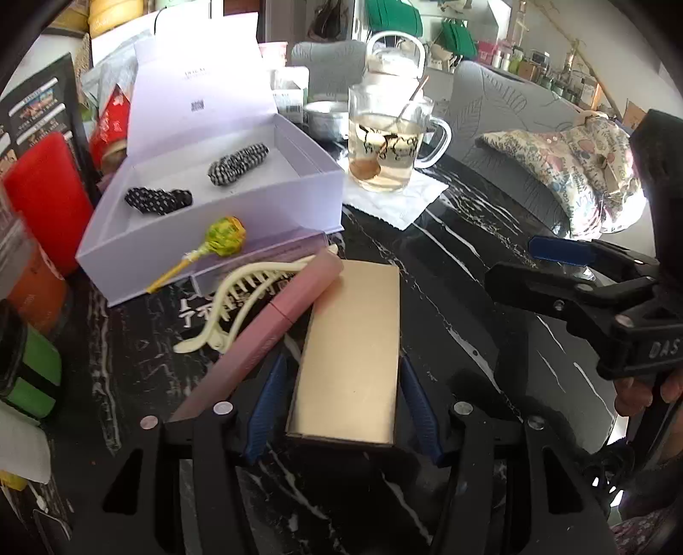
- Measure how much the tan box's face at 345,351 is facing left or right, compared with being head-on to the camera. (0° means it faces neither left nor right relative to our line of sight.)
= 2° right
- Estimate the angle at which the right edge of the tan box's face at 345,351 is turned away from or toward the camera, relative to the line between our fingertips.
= 0°
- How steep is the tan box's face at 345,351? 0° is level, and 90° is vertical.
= 3°
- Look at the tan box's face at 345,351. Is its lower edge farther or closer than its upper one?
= closer
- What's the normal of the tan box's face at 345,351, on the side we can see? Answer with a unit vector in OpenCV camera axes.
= x=0.02, y=-0.63, z=-0.77
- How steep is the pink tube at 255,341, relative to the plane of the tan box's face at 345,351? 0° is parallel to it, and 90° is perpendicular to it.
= 14°
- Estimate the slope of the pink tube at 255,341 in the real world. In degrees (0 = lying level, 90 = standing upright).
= 16°
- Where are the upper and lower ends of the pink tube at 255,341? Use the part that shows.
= 336,256 and 178,427
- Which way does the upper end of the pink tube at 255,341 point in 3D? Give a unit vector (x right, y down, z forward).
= x=0.66, y=-0.70, z=0.27
